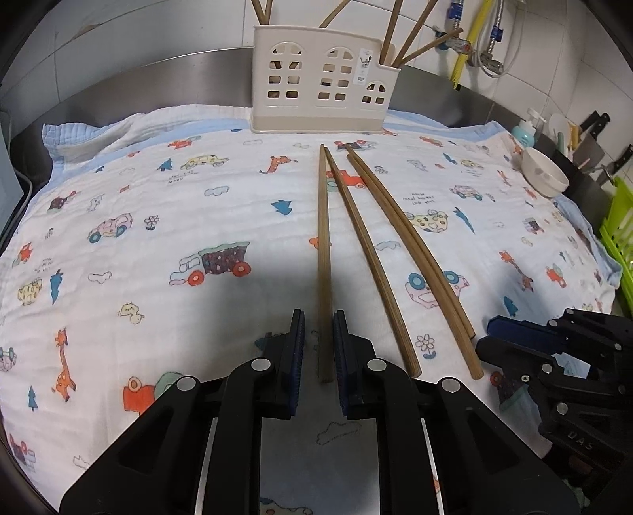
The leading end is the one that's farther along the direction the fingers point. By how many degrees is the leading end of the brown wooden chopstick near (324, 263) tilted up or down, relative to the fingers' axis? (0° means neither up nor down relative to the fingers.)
36° up

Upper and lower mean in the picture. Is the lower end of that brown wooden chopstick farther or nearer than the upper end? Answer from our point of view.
nearer

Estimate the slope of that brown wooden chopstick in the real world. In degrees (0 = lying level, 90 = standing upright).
1°

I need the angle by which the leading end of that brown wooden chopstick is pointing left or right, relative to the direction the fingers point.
0°

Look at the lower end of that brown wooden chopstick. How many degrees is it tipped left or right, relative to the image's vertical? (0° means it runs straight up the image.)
1° right

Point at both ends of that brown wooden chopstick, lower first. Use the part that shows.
(326, 382) and (321, 144)

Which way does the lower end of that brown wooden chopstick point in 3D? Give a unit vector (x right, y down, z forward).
[0.00, 0.79, -0.62]

